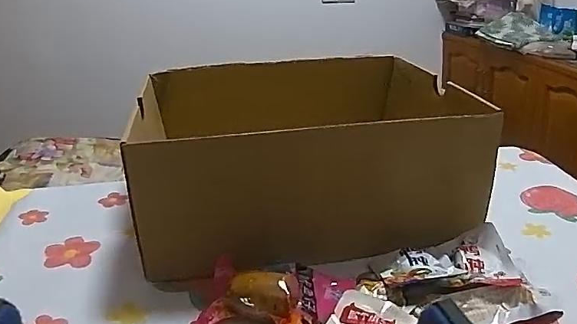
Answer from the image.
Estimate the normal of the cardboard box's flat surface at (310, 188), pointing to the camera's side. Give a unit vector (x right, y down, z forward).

[0.20, 0.43, -0.88]

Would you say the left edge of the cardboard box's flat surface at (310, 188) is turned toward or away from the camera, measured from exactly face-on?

Toward.

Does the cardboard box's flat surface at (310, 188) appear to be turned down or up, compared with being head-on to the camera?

Down.

